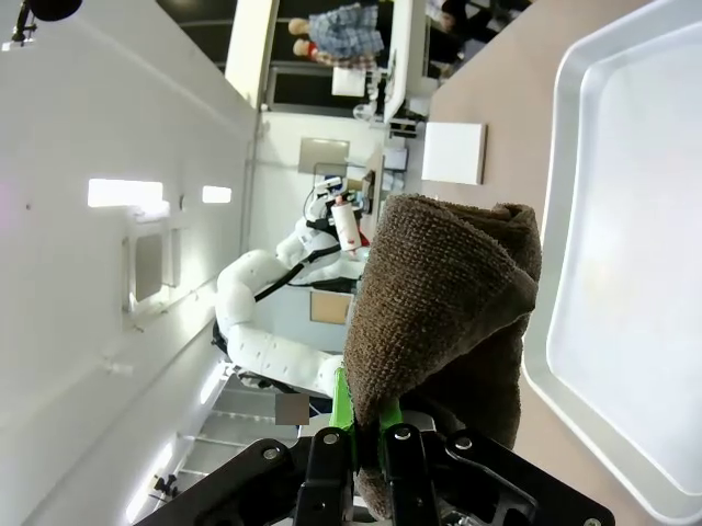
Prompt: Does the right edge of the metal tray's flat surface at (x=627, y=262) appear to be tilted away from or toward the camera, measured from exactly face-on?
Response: toward

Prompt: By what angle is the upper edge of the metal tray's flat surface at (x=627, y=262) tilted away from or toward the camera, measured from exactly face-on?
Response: 8° away

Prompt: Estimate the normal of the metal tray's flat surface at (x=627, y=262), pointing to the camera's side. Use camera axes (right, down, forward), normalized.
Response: (-0.99, -0.09, -0.07)

